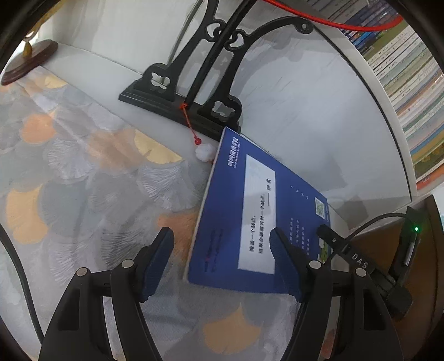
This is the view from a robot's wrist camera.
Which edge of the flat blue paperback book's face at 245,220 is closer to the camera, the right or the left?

left

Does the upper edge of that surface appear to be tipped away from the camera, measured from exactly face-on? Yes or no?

yes

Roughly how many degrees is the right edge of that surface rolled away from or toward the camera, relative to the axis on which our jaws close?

away by 29 degrees

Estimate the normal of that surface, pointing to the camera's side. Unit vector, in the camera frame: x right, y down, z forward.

(0.50, -0.41, -0.76)

